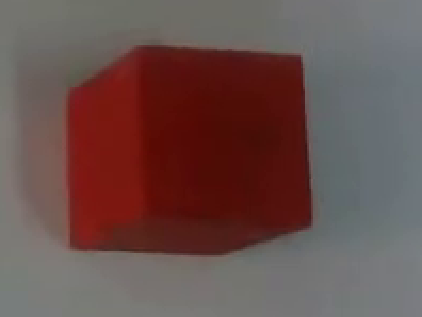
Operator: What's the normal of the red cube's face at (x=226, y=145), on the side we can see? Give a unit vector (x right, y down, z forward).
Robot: [0.47, -0.25, -0.85]
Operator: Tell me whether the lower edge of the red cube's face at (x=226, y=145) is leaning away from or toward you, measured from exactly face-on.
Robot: toward me
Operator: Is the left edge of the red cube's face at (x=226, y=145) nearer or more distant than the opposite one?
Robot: nearer
